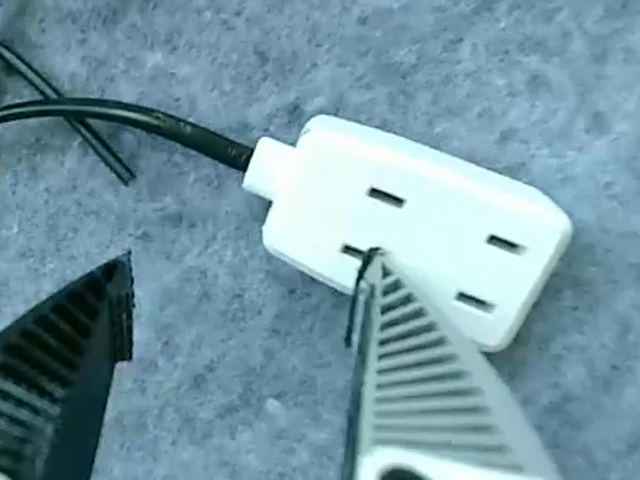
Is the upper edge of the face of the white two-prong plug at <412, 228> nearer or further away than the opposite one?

Nearer.

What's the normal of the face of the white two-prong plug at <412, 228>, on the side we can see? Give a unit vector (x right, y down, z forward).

(-0.02, 0.29, -0.96)

